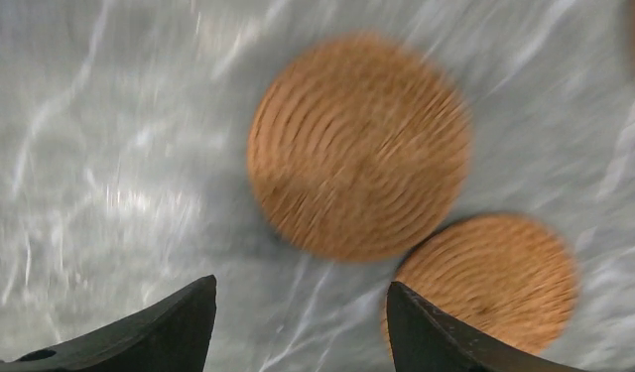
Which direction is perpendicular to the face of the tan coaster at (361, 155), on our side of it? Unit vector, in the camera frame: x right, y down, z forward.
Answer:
[0.10, 0.25, -0.96]
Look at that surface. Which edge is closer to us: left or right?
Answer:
the left edge
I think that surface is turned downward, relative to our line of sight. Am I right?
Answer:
yes
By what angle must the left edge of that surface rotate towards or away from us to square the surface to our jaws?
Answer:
turn it away from us by 6 degrees
